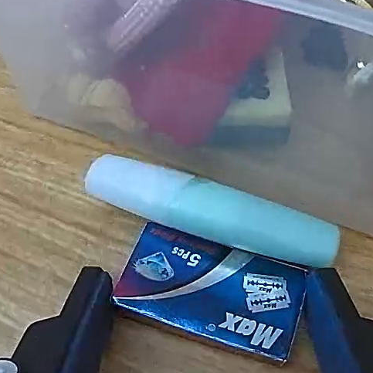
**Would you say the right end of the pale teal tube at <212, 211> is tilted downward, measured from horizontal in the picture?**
yes

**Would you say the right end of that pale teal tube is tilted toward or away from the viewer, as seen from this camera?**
toward

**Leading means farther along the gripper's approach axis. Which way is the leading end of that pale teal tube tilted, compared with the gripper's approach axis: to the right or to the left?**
left

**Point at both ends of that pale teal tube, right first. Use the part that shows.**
<337, 251> and <88, 169>

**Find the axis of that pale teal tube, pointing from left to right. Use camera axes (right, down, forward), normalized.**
[0.93, 0.30, -0.21]

